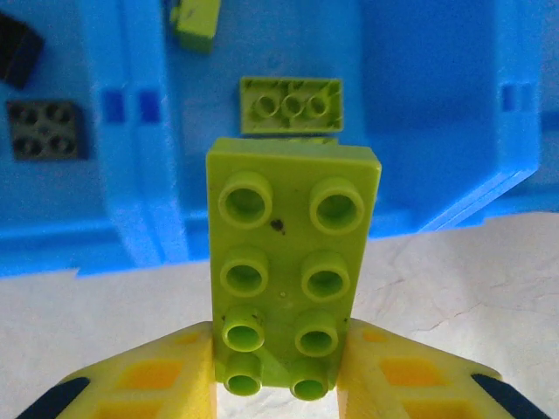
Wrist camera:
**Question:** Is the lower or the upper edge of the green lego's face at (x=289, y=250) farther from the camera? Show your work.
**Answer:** Normal (right, down, forward): [-0.01, 0.40, -0.92]
Result: lower

